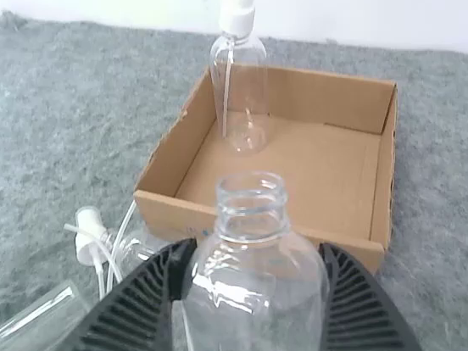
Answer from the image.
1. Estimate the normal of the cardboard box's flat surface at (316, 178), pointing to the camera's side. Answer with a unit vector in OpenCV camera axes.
(-0.06, -0.62, -0.78)
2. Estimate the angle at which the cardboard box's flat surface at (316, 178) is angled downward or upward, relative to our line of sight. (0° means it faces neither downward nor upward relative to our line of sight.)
Up by 38 degrees.
